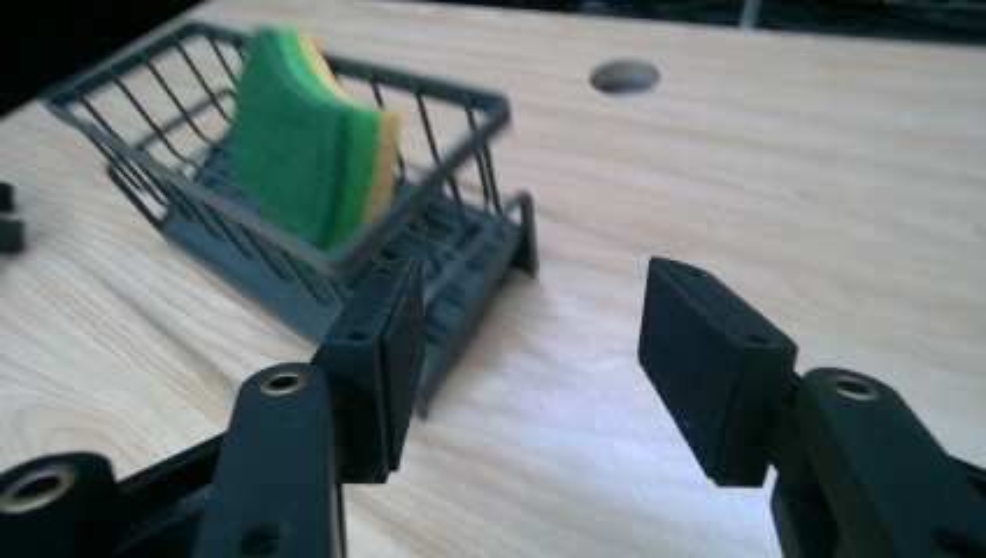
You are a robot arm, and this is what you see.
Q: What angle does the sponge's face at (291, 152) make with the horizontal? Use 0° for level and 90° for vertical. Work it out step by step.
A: Normal (right, down, forward): [-0.67, 0.10, -0.73]
Up: [-0.15, -0.63, -0.76]
Result: 53 degrees.
